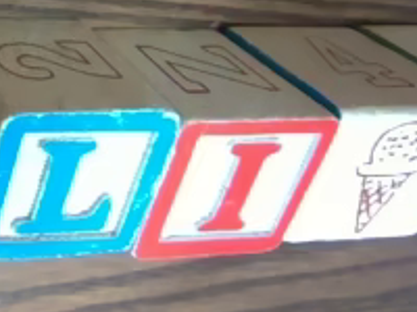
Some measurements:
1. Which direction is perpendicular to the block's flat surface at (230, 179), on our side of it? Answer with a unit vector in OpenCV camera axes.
(0.55, 0.59, -0.59)
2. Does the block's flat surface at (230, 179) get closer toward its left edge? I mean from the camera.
Yes
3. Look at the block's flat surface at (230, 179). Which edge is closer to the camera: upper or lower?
Upper
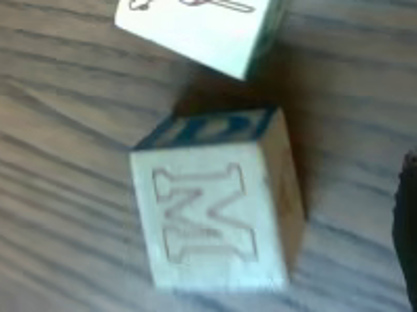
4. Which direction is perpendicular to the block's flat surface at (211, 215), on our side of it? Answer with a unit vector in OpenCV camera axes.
(-0.25, 0.29, -0.92)
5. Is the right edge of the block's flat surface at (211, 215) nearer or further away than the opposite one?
Nearer
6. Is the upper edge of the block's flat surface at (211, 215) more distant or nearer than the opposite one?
Nearer
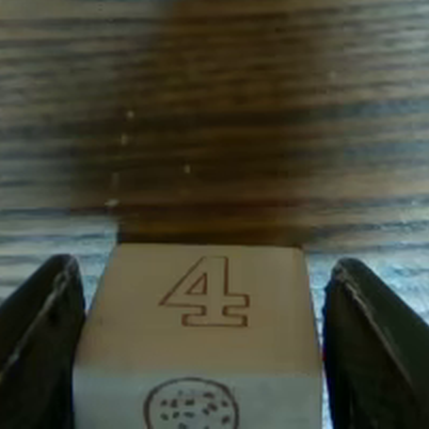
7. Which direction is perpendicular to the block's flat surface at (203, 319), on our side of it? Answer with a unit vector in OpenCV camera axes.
(0.02, -0.88, -0.47)
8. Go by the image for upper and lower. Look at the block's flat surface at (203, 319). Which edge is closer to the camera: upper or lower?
Lower
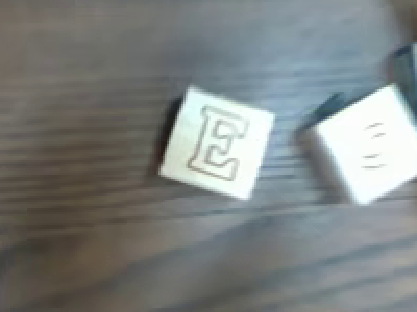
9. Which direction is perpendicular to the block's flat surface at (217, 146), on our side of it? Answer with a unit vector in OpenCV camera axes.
(0.04, 0.00, -1.00)
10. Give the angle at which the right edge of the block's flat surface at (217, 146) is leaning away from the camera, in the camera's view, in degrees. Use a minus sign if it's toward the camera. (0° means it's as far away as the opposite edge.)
3
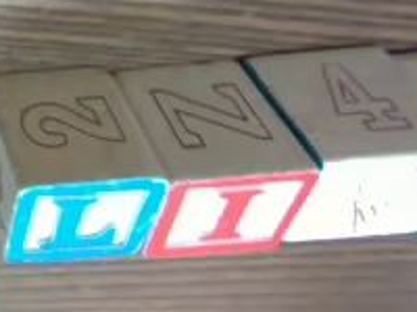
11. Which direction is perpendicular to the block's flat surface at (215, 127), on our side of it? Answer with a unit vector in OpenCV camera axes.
(0.27, -0.60, -0.75)
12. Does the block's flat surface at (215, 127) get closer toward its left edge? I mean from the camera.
Yes
